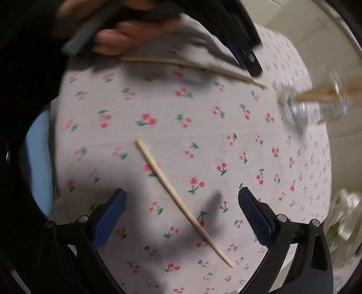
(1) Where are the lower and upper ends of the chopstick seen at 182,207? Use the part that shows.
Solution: 233,268 and 137,139
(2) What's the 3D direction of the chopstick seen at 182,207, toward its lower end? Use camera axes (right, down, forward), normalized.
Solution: x=0.55, y=0.83, z=-0.04
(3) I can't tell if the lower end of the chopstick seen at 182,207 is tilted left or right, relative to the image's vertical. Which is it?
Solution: right
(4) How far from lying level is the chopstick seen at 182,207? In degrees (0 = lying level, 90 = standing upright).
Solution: 0 degrees
